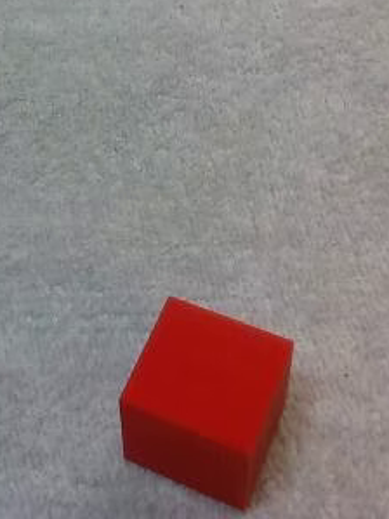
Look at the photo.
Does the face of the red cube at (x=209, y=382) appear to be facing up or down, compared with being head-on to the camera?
Up
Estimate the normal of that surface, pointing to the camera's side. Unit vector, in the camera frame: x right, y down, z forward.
(0.04, -0.54, -0.84)
